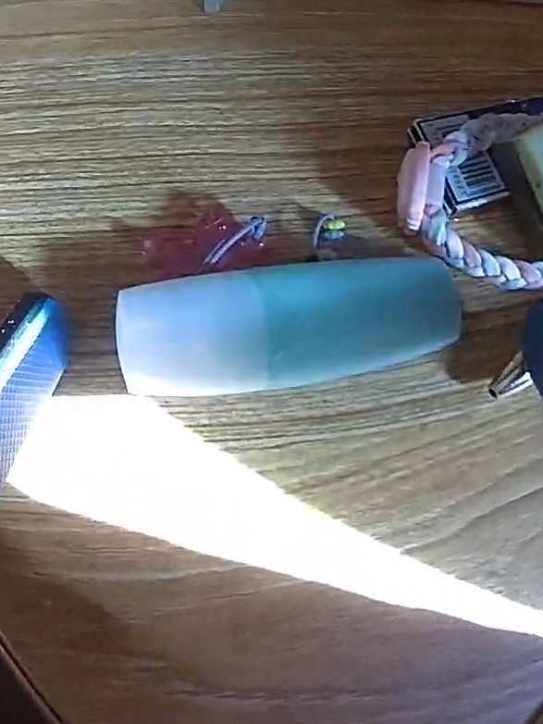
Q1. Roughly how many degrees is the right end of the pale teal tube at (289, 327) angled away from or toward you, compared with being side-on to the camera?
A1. 16° away

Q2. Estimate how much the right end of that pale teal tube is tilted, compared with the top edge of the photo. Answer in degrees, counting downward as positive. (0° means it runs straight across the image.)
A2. -9

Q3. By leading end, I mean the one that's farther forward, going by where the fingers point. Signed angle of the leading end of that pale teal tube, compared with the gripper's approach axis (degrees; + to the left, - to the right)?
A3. -73

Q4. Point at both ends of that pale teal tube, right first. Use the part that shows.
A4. (459, 295) and (117, 348)

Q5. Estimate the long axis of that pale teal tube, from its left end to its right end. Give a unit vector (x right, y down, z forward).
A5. x=0.96, y=-0.16, z=0.21

